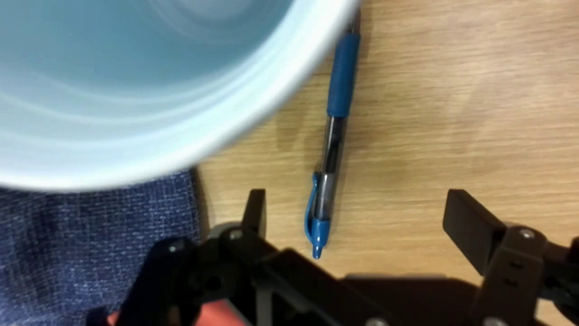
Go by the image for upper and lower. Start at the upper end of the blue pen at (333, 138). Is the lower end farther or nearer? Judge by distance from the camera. farther
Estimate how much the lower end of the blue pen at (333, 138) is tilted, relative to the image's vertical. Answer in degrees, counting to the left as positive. 10
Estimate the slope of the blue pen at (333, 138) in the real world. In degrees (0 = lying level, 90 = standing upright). 1°
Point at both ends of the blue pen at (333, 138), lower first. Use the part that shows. (312, 258) and (355, 10)
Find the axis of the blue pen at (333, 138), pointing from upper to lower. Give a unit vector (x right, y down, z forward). (-0.11, 0.91, 0.41)
